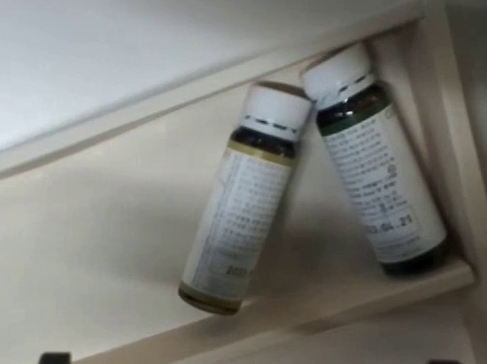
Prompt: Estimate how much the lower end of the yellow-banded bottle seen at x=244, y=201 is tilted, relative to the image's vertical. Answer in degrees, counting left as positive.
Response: 21

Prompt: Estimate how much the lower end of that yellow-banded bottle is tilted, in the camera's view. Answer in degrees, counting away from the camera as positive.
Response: 7

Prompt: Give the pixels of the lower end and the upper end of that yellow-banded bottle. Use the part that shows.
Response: x=202, y=310 and x=288, y=84

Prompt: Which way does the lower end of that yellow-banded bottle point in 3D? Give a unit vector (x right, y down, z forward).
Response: [-0.34, 0.94, 0.09]

